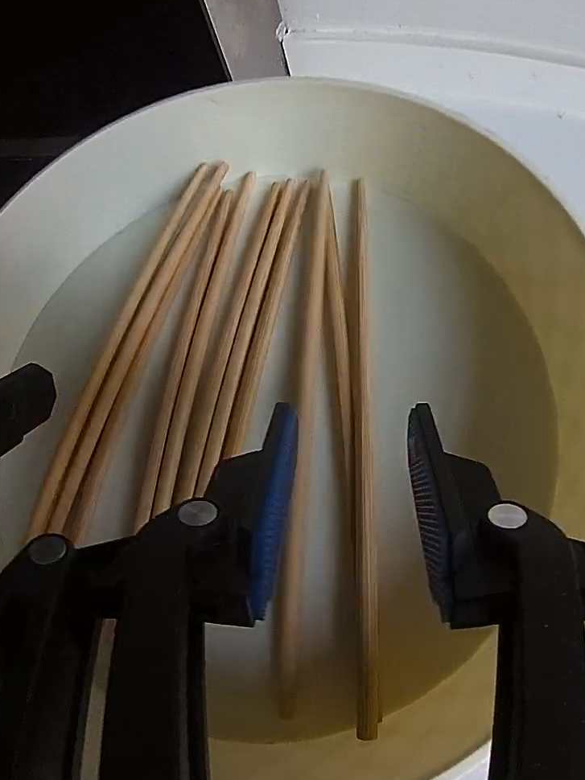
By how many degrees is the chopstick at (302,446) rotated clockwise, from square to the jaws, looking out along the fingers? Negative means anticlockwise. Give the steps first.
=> Ends: upper (327,171); lower (286,716)
Axis, lower to upper (right, down, forward): [0.09, -0.95, 0.31]
Fingers: [0.11, -0.41, 0.90]
Result: 3
